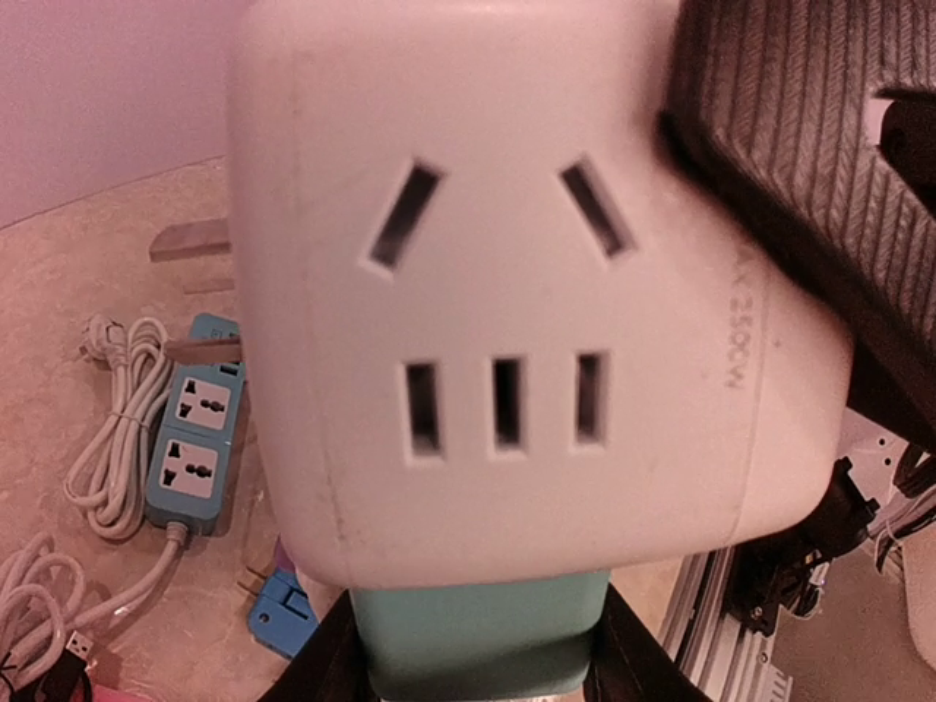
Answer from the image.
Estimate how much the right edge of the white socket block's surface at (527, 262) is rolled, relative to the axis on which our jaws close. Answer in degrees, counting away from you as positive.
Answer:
1
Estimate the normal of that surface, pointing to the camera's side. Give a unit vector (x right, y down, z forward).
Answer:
(0.02, 0.26, -0.97)
